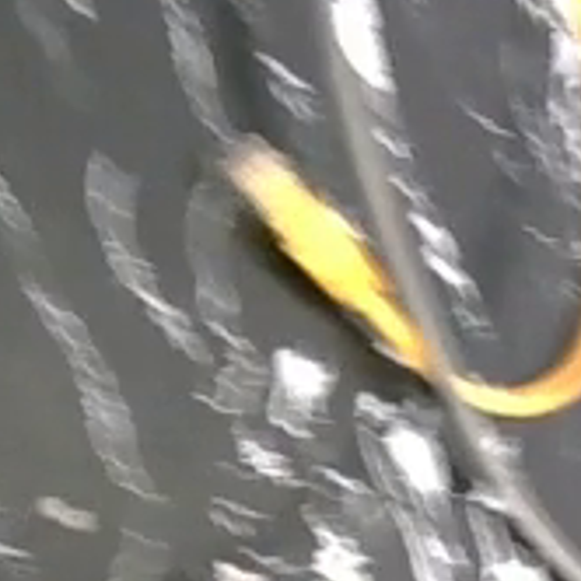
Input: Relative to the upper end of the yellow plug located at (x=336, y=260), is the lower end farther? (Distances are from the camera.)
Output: Yep
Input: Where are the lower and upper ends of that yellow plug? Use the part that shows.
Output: (x=427, y=363) and (x=238, y=149)
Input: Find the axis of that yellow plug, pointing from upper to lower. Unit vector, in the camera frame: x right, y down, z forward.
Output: x=0.56, y=0.58, z=0.59
